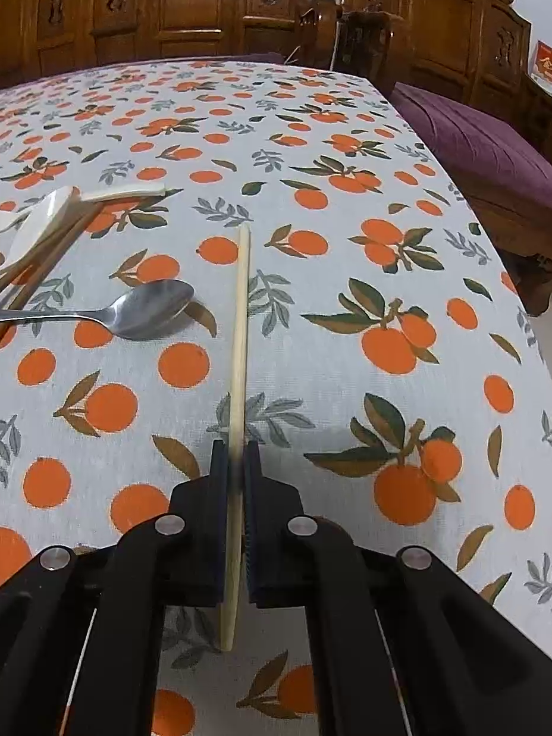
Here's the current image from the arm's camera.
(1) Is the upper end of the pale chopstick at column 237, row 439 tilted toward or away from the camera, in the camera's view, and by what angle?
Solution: away from the camera by 28 degrees
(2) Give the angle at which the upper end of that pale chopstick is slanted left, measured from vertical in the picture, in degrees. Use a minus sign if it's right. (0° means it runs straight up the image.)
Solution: -2
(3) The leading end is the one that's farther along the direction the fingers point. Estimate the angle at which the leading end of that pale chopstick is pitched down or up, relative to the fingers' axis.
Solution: up by 44 degrees
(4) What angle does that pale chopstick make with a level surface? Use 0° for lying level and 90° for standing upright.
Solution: 0 degrees
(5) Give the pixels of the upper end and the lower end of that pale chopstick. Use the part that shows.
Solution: column 243, row 225 and column 230, row 651
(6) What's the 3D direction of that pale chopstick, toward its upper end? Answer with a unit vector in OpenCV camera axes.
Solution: x=-0.03, y=-0.86, z=0.51
